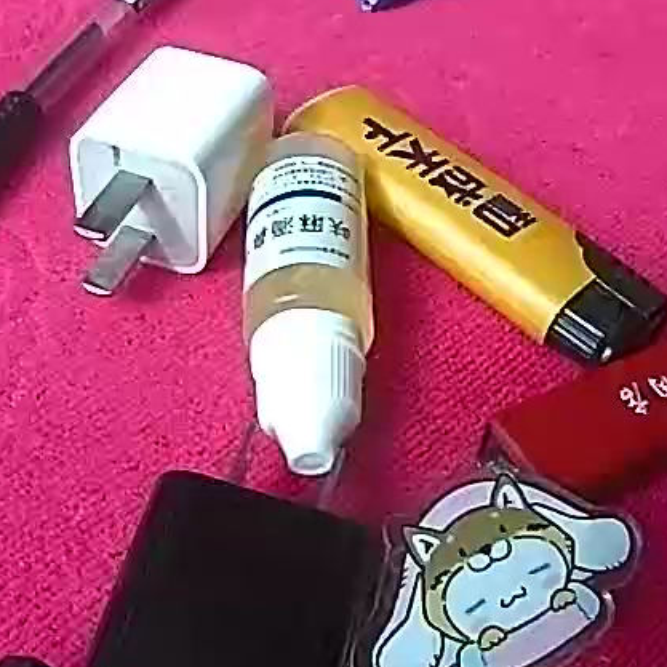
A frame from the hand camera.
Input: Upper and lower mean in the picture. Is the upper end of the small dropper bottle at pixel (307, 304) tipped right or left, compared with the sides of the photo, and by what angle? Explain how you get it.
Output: Ends: upper (301, 133); lower (315, 476)
Result: 2 degrees left.
